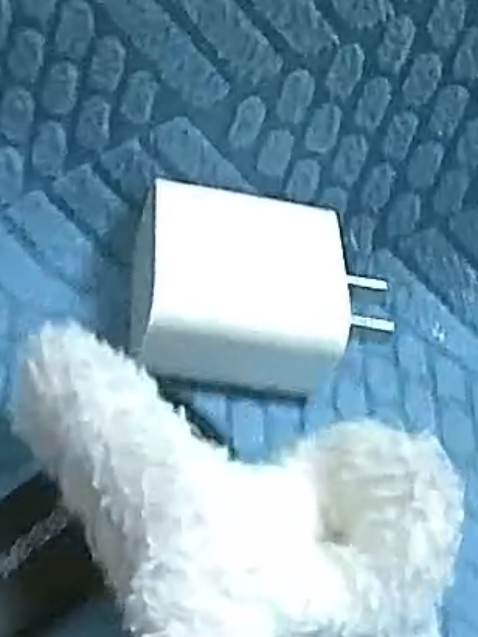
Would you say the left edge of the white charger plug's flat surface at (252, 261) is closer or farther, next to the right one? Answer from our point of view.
closer

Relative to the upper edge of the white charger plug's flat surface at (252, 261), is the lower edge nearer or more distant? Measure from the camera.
nearer

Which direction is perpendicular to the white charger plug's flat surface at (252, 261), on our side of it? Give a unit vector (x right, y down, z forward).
(0.29, -0.60, -0.75)

